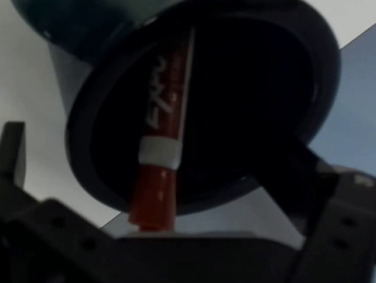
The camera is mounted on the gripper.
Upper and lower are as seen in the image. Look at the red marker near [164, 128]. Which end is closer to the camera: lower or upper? The lower end.
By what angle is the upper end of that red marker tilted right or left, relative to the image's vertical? Right by 8°.
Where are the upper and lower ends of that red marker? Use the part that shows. [178, 27] and [150, 232]
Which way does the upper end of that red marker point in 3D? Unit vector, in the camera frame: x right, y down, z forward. [0.13, -0.97, 0.19]
